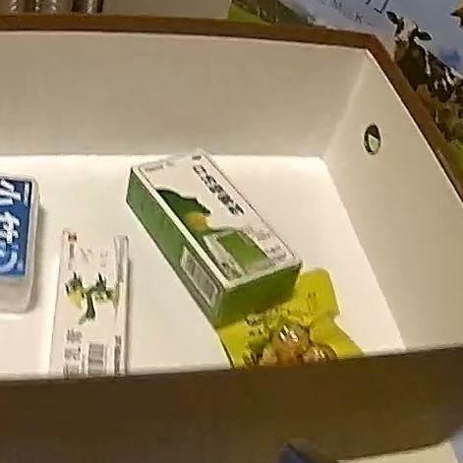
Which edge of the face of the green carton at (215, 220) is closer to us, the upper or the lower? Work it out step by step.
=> Normal (right, down, forward): x=0.20, y=-0.72, z=-0.67
Result: The lower edge.
